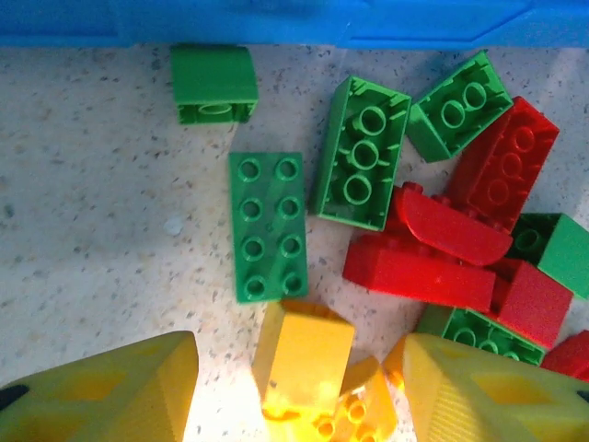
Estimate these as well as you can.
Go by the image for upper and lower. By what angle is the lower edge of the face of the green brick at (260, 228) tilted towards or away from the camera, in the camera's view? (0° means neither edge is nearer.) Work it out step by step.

Normal (right, down, forward): [0.23, 0.00, -0.97]
Result: away by 1 degree

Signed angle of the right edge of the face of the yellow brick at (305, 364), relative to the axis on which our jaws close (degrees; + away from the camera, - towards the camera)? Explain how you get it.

Normal (right, down, forward): [0.25, 0.01, -0.97]
Line between the fingertips: [1.00, 0.00, -0.02]
Result: 16

